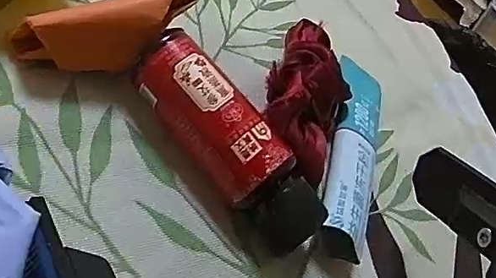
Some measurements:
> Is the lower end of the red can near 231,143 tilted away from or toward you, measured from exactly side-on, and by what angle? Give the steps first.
Ends: lower 304,241; upper 151,48
Axis, upper to lower (right, down, forward): [0.65, 0.76, -0.07]
Result: Toward by 5°.
